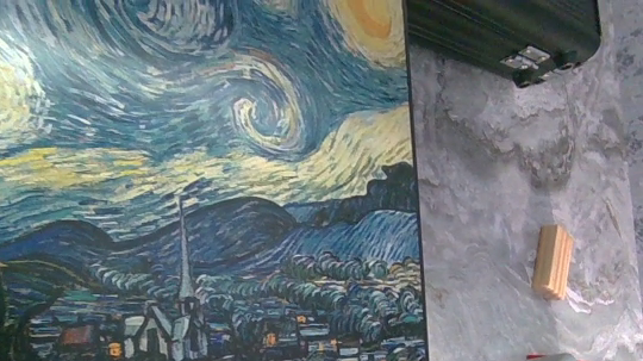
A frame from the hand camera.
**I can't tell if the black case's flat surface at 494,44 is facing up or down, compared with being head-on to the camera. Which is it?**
Down.

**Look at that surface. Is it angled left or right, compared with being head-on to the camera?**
Right.

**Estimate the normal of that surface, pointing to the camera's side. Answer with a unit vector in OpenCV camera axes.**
x=0.13, y=0.95, z=-0.27

